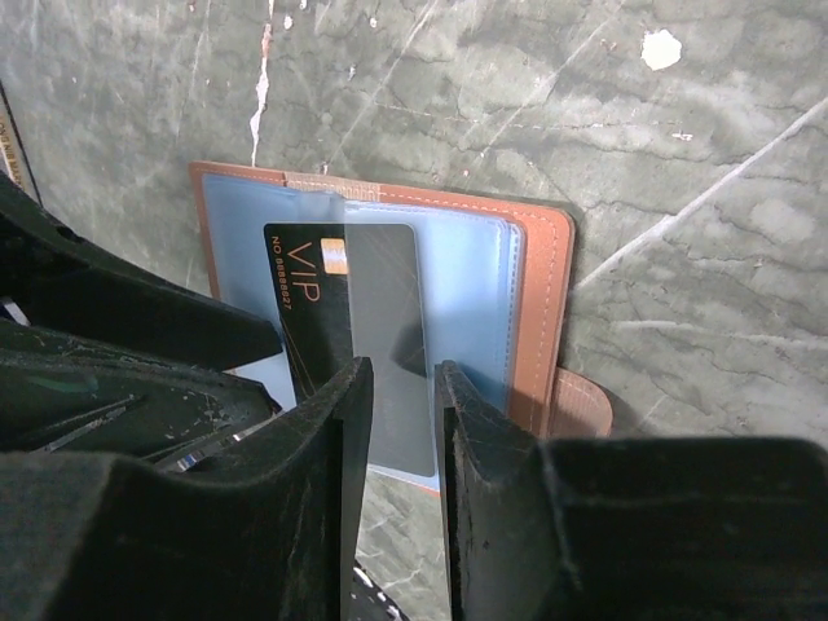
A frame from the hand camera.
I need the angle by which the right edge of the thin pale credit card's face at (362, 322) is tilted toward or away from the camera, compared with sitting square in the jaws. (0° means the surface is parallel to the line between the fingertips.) toward by 30 deg
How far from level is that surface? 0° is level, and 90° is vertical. 8 deg
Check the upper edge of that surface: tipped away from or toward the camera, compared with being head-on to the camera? toward
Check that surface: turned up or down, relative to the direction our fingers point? up
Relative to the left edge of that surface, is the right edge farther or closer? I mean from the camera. closer
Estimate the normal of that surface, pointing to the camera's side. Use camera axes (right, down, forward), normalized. (-0.51, 0.33, -0.79)
